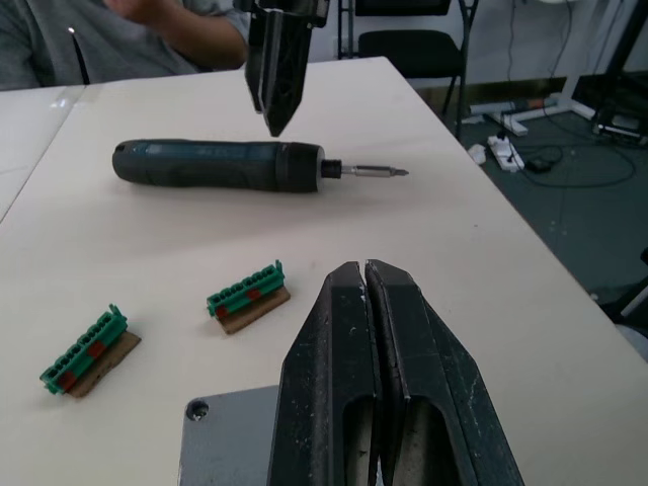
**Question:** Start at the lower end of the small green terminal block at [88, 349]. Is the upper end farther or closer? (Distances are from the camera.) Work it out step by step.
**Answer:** Ends: upper [124, 312]; lower [48, 390]
Axis, lower to upper (right, down, forward): x=0.42, y=-0.65, z=0.64
Result: Farther.

